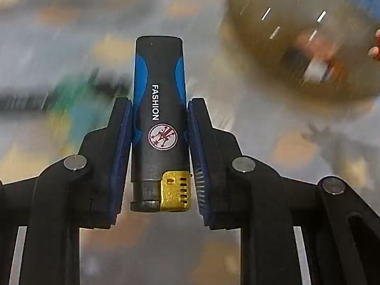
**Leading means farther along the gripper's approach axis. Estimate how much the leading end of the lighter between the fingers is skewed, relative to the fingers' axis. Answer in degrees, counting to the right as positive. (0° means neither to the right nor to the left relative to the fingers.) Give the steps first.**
Ends: upper (160, 35); lower (158, 212)
Axis, lower to upper (right, down, forward): [-0.04, -0.95, 0.30]
Fingers: [-0.11, -0.60, 0.79]
Result: 1

